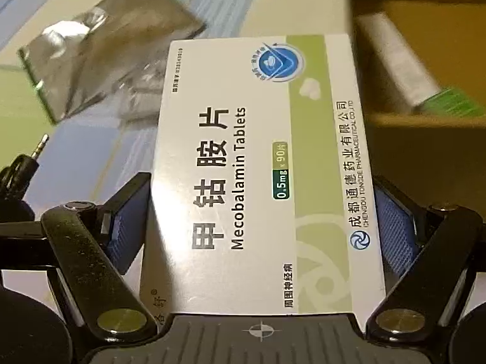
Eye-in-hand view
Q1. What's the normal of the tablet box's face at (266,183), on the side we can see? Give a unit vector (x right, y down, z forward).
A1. x=-0.09, y=-0.42, z=-0.90

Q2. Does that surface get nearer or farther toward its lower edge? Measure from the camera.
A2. Nearer.

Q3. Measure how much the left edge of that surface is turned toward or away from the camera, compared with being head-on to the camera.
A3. 3° away from the camera.

